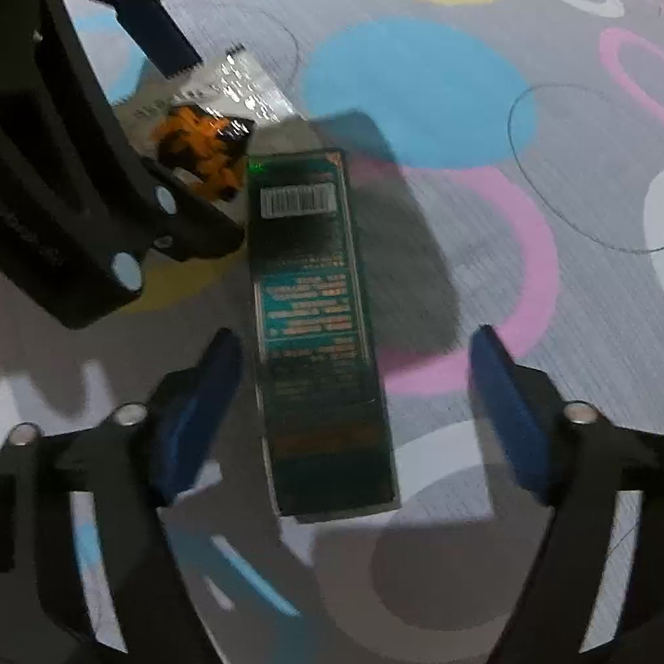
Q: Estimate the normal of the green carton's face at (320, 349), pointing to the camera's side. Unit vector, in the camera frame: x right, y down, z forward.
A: [0.00, -0.14, -0.99]
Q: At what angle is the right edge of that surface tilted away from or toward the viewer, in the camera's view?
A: 2 deg toward.
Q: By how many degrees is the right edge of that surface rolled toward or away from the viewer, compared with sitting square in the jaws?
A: 3 deg away.
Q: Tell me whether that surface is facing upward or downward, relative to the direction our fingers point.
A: Up.
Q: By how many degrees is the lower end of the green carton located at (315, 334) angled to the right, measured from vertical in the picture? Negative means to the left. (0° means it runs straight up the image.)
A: 6
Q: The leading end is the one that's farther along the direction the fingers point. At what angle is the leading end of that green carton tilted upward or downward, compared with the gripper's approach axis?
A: 53 deg up.
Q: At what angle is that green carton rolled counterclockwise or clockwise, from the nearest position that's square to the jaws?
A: 9 deg CCW.
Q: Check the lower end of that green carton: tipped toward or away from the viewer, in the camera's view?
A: Toward.
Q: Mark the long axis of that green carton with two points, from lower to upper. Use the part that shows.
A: (340, 519) and (298, 145)
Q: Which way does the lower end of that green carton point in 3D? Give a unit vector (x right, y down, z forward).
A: [0.11, 0.98, -0.14]
